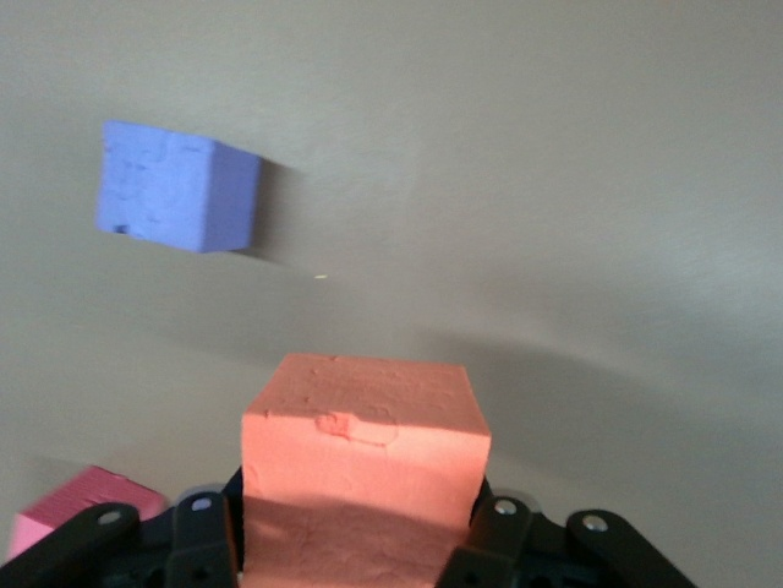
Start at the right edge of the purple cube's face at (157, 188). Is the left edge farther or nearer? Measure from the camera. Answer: Farther
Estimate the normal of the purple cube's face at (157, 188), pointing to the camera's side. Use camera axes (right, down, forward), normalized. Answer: [-0.15, 0.14, -0.98]
